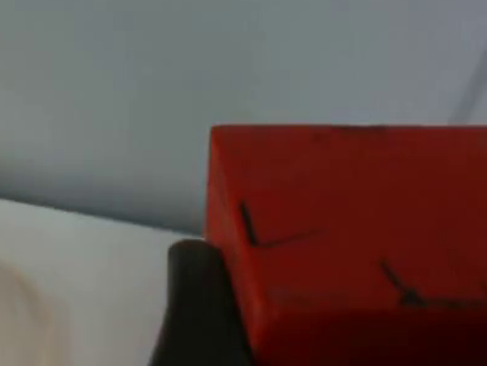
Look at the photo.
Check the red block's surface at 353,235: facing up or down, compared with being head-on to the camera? up
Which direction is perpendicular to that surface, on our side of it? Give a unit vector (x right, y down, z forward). x=0.06, y=-0.86, z=-0.51
